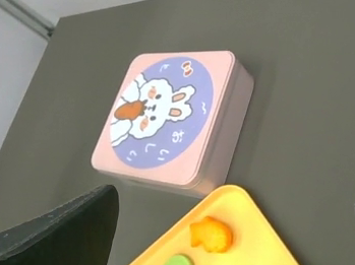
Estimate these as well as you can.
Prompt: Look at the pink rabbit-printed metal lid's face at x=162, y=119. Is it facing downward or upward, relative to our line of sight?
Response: upward

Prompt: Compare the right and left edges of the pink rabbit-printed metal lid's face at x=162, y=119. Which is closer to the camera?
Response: the right edge

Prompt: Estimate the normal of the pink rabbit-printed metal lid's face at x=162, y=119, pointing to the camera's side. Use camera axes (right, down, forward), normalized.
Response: [-0.56, -0.42, -0.71]

